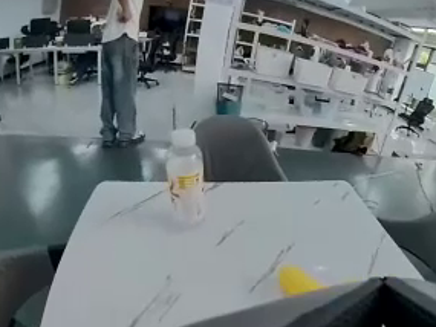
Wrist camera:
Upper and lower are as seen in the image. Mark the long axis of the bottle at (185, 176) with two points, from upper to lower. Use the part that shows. (183, 128) and (191, 224)
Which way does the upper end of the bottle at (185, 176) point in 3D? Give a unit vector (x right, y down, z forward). [-0.02, -0.93, -0.36]
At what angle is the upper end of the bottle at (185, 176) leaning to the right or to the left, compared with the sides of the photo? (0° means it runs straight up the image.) to the left by 5 deg
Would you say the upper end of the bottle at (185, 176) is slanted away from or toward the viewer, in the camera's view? toward the viewer
